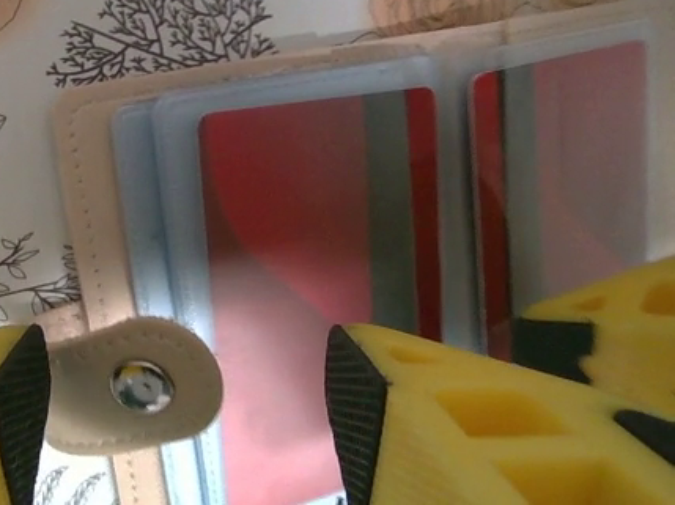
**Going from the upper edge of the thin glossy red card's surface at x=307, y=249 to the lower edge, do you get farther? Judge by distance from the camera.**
yes

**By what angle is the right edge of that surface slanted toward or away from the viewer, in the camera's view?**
29° away from the viewer

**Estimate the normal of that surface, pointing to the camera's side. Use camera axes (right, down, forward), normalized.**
[0.50, 0.30, -0.81]

